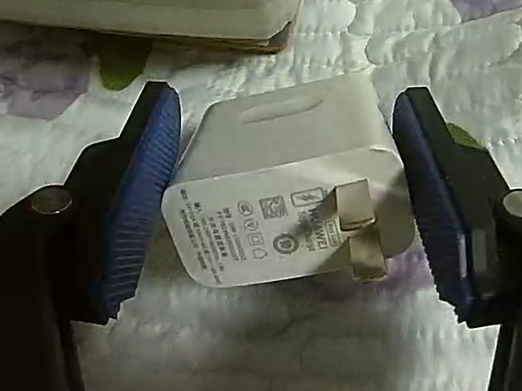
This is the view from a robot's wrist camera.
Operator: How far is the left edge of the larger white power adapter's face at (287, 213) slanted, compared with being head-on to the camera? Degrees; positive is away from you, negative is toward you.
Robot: 5
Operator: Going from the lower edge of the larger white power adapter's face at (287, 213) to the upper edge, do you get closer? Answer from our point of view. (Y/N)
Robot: Y
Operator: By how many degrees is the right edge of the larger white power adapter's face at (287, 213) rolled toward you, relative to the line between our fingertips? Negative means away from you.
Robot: 5
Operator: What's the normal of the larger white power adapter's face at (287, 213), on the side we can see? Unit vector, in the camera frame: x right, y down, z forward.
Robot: [-0.13, 0.37, -0.92]
